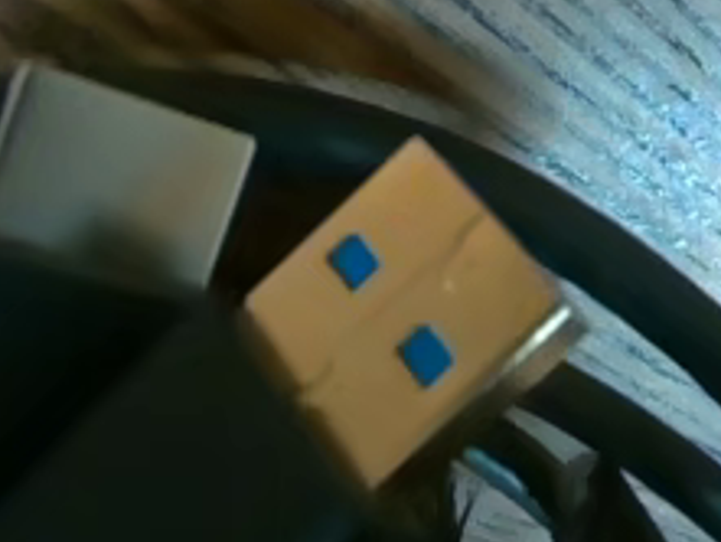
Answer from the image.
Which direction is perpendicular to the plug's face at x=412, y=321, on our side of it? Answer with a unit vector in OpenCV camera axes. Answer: (-0.23, -0.07, -0.97)
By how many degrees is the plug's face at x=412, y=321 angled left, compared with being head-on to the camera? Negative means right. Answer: 11
